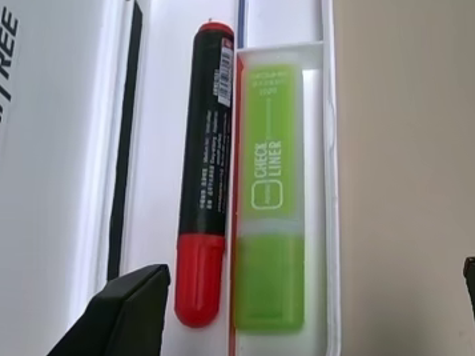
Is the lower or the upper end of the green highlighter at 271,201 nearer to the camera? The lower end
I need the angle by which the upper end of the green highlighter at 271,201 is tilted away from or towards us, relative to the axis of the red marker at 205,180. 0°
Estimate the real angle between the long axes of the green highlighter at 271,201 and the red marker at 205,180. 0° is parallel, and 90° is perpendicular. 1°
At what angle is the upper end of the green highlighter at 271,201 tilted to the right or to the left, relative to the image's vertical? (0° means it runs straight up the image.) 1° to the right
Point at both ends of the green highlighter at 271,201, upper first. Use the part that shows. 273,63 and 270,332
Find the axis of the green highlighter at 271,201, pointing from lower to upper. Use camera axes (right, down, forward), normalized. (0.03, -0.92, 0.39)
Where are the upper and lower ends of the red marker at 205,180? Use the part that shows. 215,22 and 196,327
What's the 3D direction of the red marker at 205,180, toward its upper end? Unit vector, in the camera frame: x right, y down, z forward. (0.05, -0.92, 0.38)
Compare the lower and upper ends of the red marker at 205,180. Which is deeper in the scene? The upper end
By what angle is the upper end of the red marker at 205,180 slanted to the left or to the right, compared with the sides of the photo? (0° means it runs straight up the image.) 4° to the right
